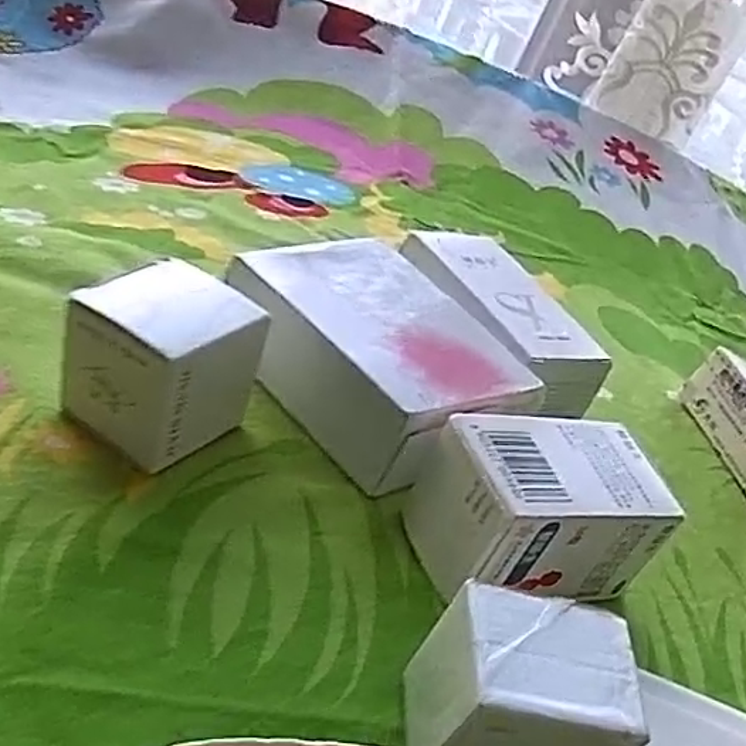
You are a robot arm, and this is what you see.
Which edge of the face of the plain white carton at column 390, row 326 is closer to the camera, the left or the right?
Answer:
The left edge.
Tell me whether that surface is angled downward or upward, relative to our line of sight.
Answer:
Upward.
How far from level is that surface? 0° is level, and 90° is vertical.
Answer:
0 degrees.
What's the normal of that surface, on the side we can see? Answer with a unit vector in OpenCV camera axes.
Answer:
(0.34, -0.76, -0.55)
